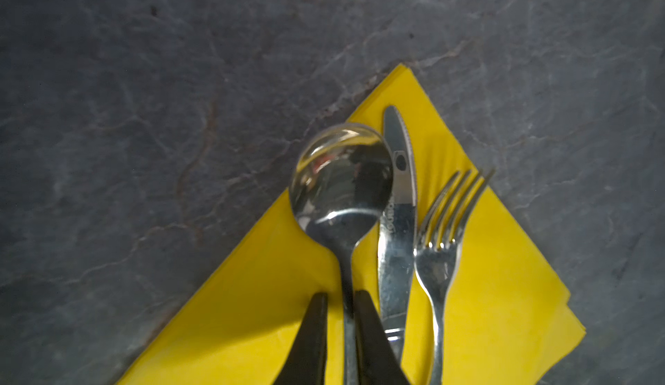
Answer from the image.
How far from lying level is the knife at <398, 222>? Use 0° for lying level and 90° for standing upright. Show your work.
Ends: upper <404, 105>; lower <391, 360>
Axis, lower to upper (right, down, forward): x=-0.02, y=-0.95, z=-0.32
Up: x=0.20, y=0.34, z=-0.92
Result: 2°
